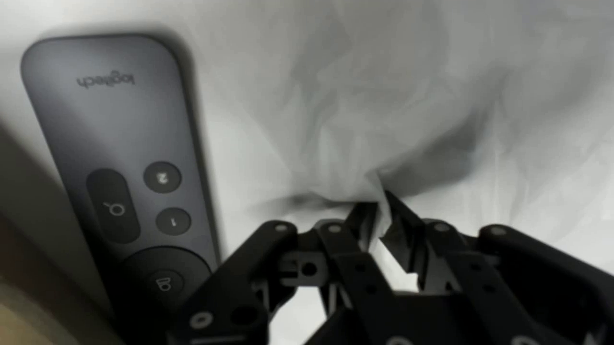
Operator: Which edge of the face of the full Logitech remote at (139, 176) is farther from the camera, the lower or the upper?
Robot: The lower edge
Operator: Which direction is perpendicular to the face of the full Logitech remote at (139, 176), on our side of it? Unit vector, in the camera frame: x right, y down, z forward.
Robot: (0.23, 0.41, -0.88)
